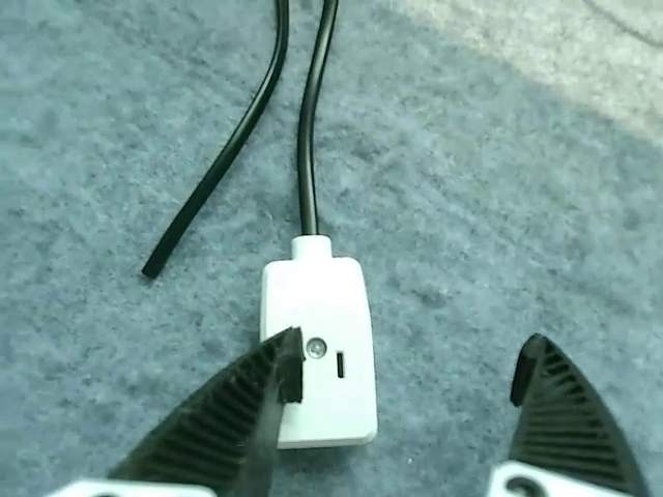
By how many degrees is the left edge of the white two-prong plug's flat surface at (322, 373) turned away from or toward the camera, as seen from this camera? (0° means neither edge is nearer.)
0°
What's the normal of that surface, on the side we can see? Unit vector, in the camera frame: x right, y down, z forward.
(0.01, -0.28, -0.96)
